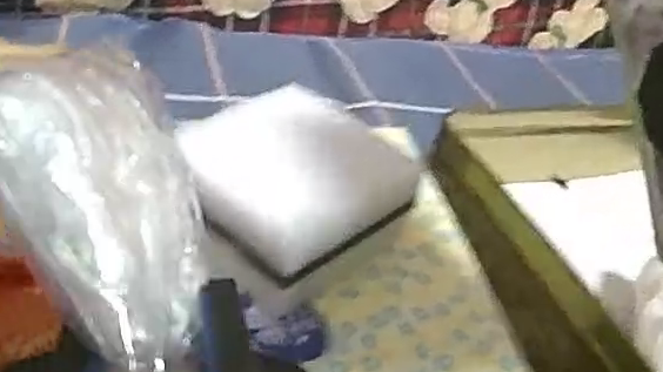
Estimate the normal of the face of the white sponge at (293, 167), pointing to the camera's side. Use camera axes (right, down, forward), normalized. [0.20, -0.78, -0.59]
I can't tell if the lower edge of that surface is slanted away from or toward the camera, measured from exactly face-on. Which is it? toward
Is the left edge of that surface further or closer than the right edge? closer
